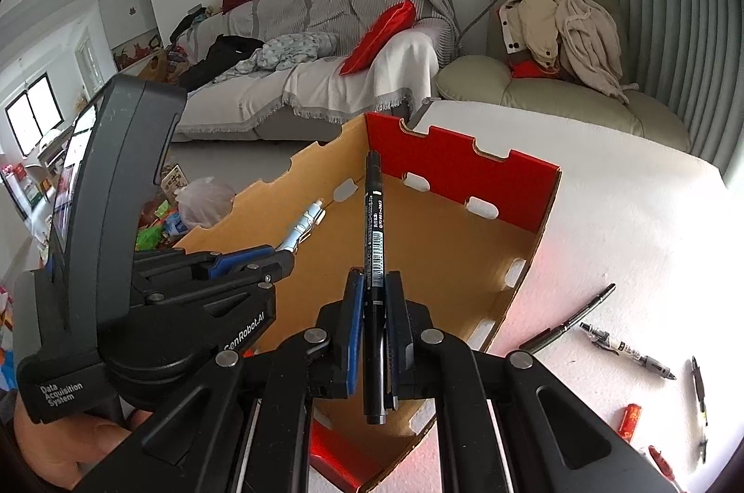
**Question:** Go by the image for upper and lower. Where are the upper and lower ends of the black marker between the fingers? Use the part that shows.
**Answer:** x=374, y=151 and x=374, y=424

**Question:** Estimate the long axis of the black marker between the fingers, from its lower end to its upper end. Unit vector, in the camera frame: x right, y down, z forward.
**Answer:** [0.00, -0.88, 0.48]

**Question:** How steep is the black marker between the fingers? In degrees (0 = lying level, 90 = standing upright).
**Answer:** 11°

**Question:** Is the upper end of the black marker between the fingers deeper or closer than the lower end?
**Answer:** deeper

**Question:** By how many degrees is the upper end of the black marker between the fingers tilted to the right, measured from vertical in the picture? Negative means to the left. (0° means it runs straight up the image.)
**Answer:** 0

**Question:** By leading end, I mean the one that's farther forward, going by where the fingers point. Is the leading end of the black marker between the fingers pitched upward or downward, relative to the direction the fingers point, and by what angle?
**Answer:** 39° up

